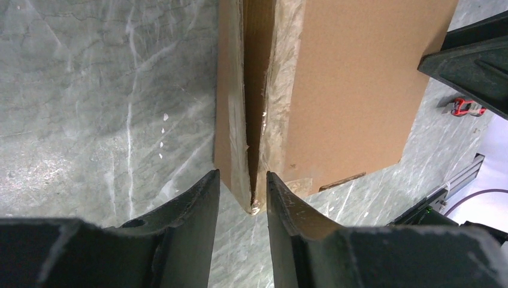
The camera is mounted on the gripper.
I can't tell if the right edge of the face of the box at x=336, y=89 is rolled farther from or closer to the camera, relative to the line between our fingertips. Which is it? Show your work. Normal (right, down, forward): [0.55, 0.37, -0.75]
Line between the fingertips: [1.00, 0.01, 0.00]
Result: Farther from the camera
